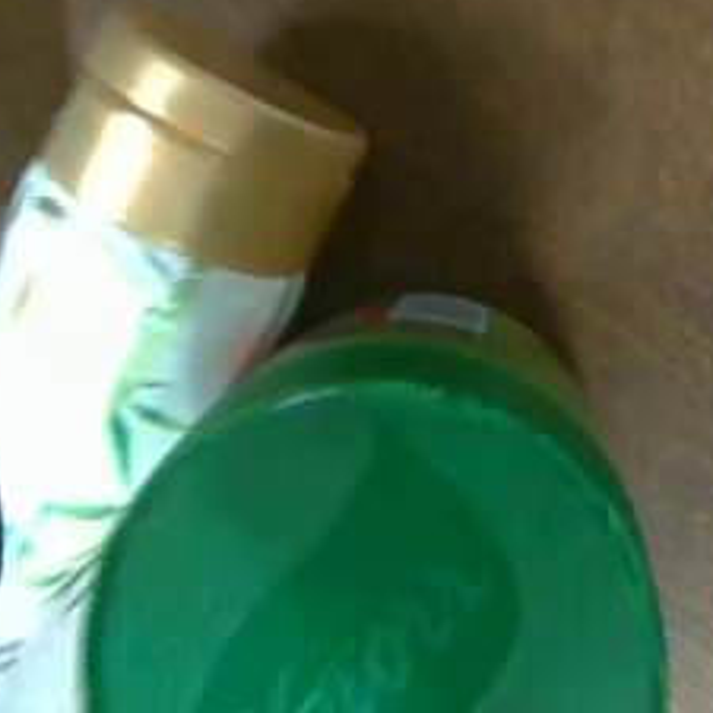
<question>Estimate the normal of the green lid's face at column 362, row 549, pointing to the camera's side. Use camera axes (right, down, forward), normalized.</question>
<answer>(-0.11, 0.16, -0.98)</answer>
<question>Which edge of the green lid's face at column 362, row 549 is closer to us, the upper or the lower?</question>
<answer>The upper edge</answer>
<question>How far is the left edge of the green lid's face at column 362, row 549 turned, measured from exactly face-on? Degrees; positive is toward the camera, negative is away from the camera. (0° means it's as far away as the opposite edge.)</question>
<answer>-6</answer>
